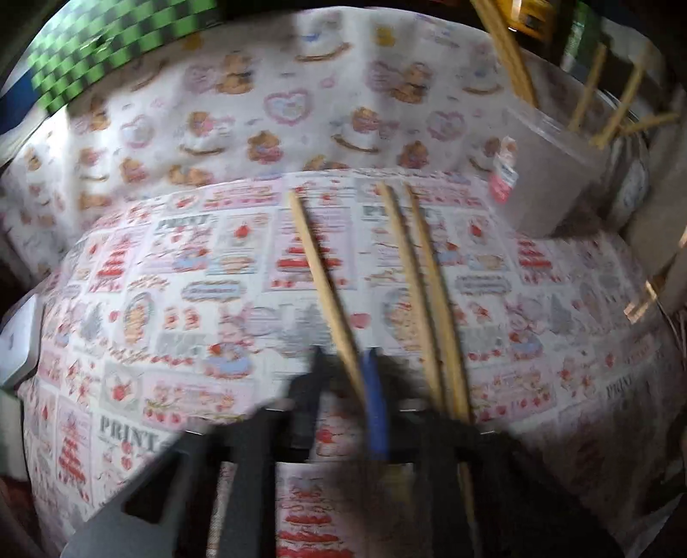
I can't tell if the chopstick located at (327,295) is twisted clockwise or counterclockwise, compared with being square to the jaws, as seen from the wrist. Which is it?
counterclockwise
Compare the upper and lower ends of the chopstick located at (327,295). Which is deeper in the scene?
upper
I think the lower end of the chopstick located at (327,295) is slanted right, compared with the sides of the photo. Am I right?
yes
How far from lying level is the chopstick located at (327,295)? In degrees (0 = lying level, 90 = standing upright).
0 degrees
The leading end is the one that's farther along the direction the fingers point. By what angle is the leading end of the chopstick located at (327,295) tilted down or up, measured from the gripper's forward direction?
43 degrees up
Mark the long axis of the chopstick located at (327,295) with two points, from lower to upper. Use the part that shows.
(365,401) and (290,189)
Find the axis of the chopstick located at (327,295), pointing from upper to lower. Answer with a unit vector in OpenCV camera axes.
(0.32, 0.79, -0.52)
